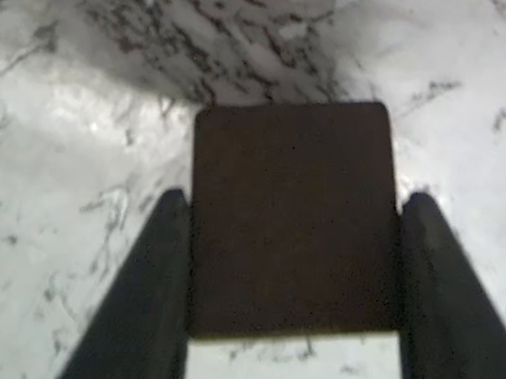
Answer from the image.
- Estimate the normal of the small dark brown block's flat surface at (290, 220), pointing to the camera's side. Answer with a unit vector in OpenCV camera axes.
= (-0.03, -0.05, -1.00)
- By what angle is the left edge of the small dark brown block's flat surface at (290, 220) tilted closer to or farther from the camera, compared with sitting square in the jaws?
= 1 degree closer to the camera
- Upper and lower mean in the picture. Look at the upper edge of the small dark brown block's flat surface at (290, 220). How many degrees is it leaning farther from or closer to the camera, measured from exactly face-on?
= 1 degree farther from the camera
